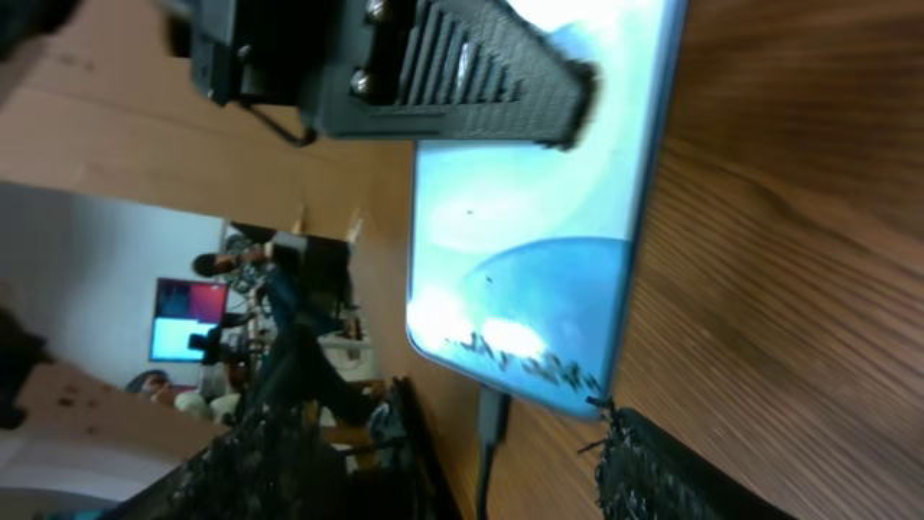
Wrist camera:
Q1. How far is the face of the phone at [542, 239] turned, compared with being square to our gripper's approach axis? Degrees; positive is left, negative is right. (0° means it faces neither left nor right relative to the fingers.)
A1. 37

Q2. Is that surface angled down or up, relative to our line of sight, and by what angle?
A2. 10 degrees down.

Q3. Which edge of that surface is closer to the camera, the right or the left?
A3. The right edge.

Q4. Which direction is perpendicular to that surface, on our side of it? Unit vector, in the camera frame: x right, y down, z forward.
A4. x=-0.60, y=0.19, z=-0.78

